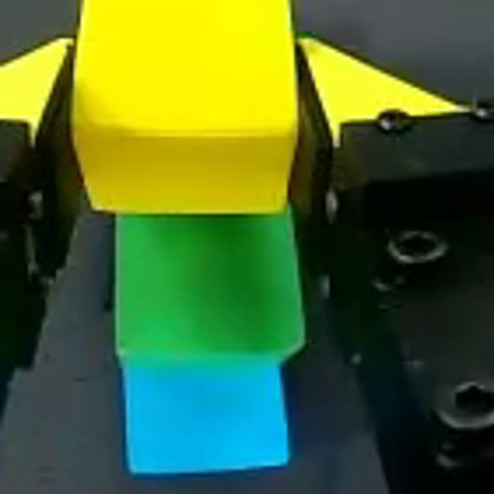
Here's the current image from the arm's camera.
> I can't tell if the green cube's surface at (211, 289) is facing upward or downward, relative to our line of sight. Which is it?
upward
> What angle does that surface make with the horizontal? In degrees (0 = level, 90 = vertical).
2°
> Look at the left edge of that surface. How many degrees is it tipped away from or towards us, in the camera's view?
towards us by 1°
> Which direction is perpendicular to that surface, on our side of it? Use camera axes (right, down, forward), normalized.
(0.06, -0.24, -0.97)
